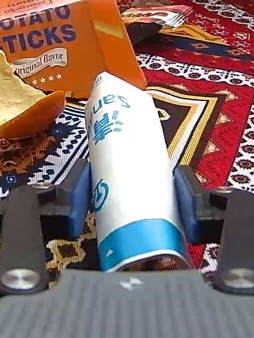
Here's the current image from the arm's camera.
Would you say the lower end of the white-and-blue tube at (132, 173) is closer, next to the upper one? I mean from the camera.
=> Yes
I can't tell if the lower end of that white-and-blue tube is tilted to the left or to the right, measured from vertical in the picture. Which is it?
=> To the right
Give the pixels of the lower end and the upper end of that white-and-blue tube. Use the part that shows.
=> (150, 274) and (114, 71)
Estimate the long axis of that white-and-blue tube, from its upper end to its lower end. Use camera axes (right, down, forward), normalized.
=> (0.12, 0.71, -0.69)
